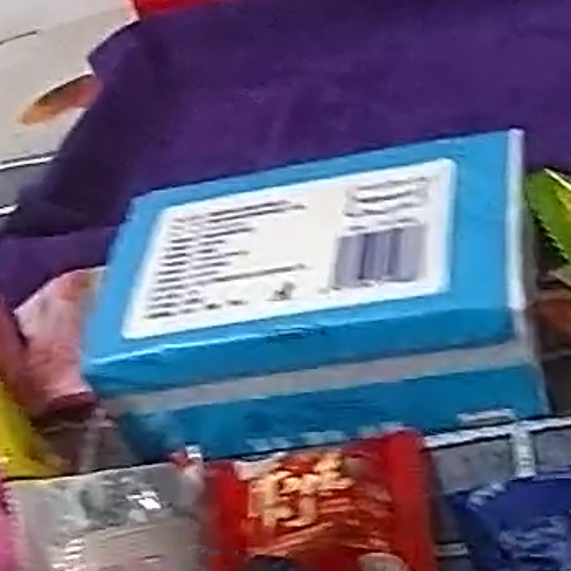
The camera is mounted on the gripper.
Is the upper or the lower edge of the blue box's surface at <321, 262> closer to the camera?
lower
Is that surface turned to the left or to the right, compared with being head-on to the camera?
left
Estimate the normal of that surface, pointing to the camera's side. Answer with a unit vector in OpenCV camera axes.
x=-0.35, y=-0.67, z=-0.66
